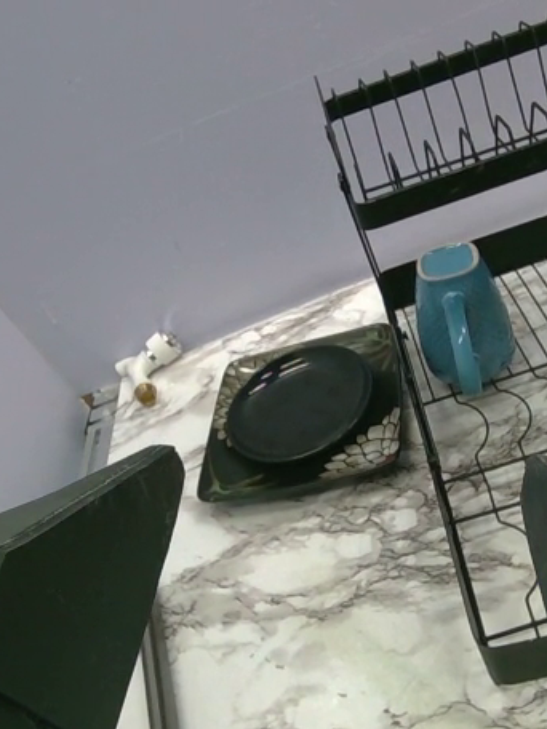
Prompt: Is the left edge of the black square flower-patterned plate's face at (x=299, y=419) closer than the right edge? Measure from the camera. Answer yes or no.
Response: no

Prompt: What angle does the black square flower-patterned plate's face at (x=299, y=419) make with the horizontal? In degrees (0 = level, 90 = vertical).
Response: 6°

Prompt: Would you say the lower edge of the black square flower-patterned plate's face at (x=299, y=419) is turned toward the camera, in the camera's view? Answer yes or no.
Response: yes

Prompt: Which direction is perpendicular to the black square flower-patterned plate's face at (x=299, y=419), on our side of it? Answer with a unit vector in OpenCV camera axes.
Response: x=-0.36, y=-0.66, z=-0.66

